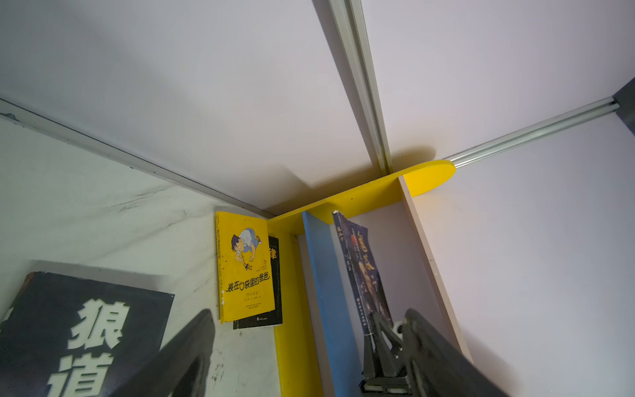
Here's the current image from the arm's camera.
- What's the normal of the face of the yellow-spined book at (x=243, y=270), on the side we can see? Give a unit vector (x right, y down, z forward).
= x=0.84, y=-0.35, z=-0.41
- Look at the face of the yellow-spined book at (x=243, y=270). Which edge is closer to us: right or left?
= left
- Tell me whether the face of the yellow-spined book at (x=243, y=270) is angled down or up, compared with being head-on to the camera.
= up
